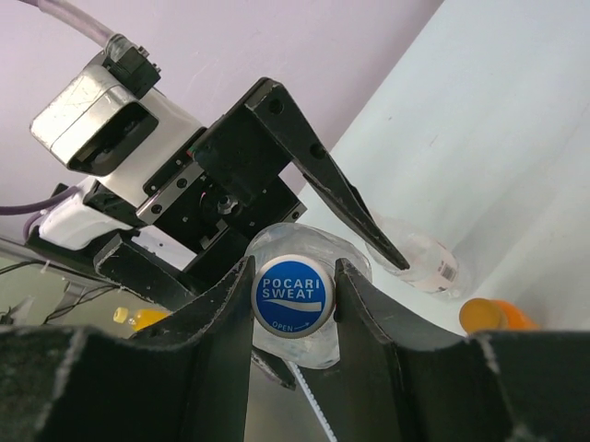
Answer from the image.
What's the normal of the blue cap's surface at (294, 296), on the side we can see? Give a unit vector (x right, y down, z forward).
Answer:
(-0.11, -0.35, -0.93)
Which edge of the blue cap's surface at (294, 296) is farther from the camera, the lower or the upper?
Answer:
upper
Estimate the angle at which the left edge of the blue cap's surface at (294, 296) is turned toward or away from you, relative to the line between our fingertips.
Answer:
away by 5°
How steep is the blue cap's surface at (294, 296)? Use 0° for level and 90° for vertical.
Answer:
40°
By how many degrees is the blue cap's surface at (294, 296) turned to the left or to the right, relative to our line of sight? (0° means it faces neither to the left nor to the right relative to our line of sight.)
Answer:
left by 7°
